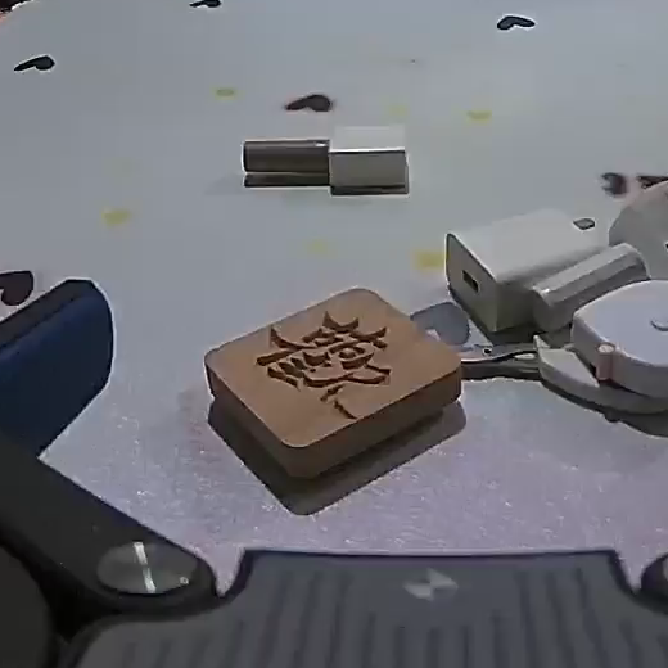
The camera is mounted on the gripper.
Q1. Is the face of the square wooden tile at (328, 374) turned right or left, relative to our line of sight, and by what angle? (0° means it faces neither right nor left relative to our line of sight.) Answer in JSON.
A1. {"direction": "left", "degrees": 5}

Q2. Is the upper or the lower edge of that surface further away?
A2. Upper.

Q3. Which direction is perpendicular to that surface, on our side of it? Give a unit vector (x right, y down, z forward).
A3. x=-0.06, y=-0.79, z=-0.61

